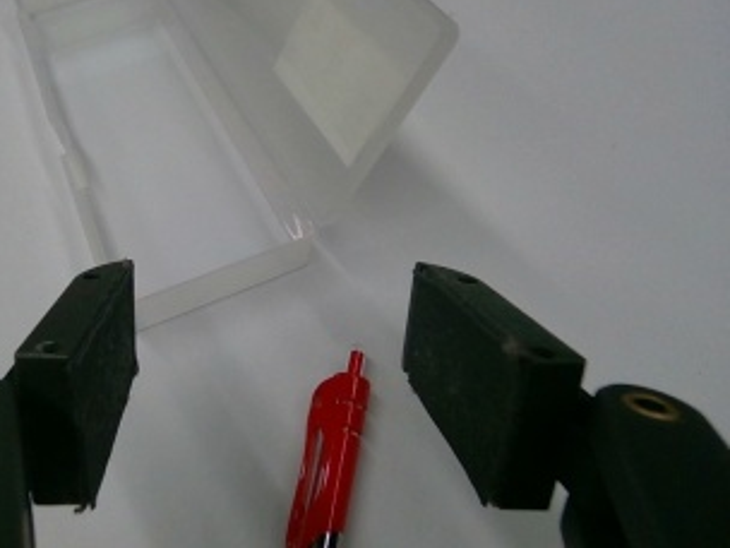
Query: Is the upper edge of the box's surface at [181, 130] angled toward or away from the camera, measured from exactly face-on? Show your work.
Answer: Normal (right, down, forward): (0.15, -0.51, -0.85)
Result: Away from the camera
